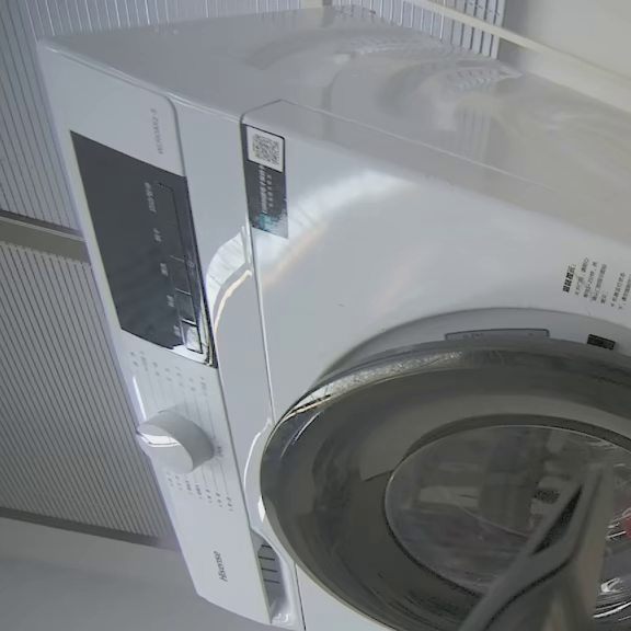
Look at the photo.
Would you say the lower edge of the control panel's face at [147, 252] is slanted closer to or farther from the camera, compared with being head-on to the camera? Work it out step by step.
Normal (right, down, forward): [-0.54, 0.45, -0.71]
Result: farther from the camera
